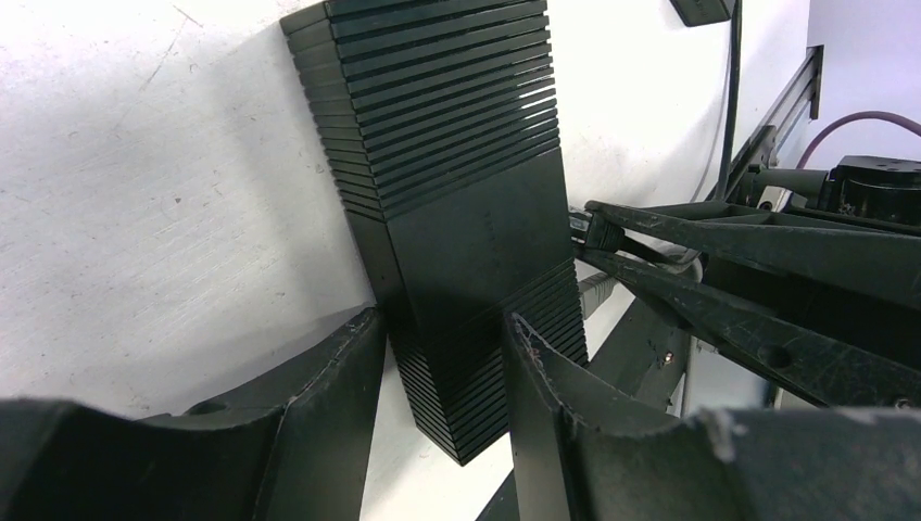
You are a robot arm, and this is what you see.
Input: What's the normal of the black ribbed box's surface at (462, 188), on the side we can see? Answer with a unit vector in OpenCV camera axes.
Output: (0.61, 0.23, -0.75)
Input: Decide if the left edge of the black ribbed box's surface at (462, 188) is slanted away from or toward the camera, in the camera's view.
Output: toward the camera
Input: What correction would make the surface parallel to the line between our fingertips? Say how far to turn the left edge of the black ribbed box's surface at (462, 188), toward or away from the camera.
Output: turn it away from the camera by 38°
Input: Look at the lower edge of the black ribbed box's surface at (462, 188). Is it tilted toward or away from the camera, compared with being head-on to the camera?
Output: away from the camera
